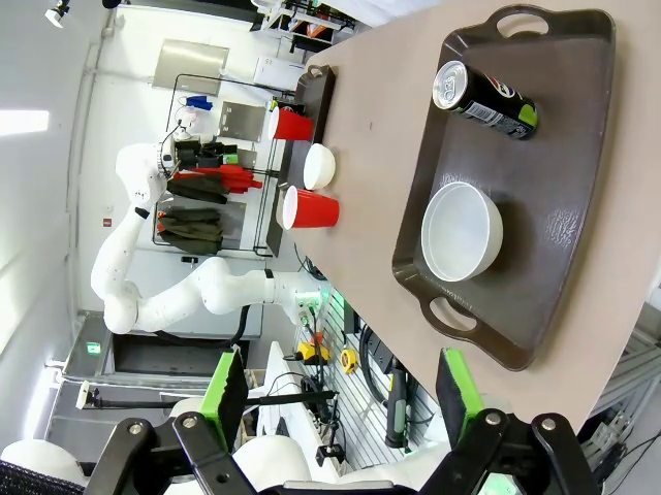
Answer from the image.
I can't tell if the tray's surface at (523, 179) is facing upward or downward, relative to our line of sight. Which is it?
Upward.

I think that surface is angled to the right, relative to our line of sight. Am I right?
No.

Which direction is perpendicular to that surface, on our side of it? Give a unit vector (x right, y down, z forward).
[-0.91, -0.08, -0.41]

